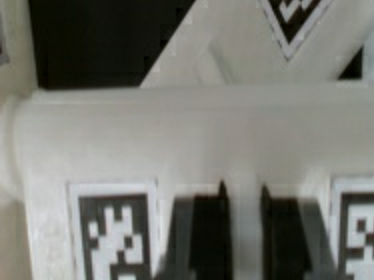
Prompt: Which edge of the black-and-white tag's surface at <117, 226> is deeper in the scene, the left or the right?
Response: Left

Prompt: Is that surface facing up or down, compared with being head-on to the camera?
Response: Down

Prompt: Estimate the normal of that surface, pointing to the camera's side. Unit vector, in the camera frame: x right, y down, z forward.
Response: x=-0.16, y=0.33, z=-0.93

